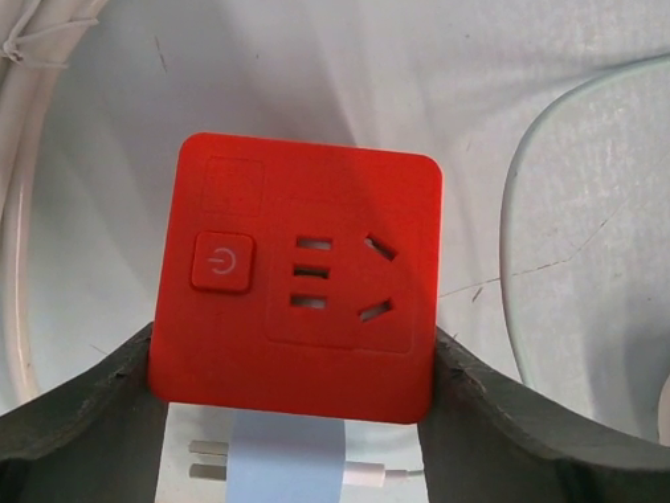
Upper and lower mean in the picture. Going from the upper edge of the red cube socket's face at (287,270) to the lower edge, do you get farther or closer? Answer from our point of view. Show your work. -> Normal (right, down, forward): (0.07, -0.22, -0.97)
Result: Closer.
